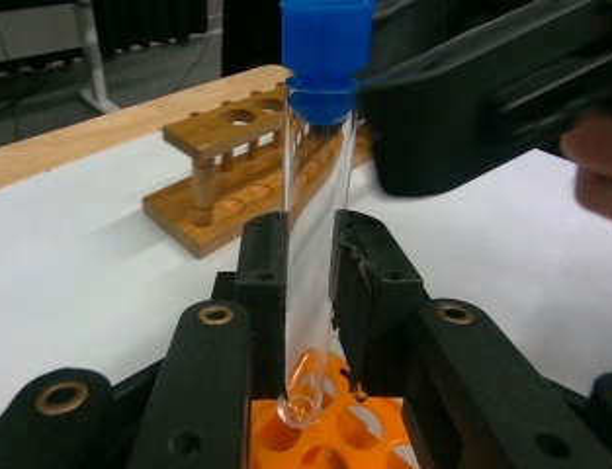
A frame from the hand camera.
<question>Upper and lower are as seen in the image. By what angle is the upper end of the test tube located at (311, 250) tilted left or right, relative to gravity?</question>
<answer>Left by 8 deg</answer>
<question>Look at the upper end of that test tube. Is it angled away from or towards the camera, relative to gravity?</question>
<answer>Away from the camera</answer>
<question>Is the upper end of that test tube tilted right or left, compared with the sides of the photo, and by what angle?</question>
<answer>Right by 3 deg</answer>
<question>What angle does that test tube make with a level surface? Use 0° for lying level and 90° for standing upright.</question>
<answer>77 deg</answer>
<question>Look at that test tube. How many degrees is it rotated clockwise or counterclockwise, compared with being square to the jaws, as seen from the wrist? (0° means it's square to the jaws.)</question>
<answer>0 deg</answer>
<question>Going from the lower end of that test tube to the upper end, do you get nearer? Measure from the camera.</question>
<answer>Yes</answer>
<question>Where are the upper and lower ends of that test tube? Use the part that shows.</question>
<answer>(320, 77) and (300, 426)</answer>
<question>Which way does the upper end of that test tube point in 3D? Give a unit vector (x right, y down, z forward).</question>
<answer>x=0.04, y=-0.88, z=-0.48</answer>
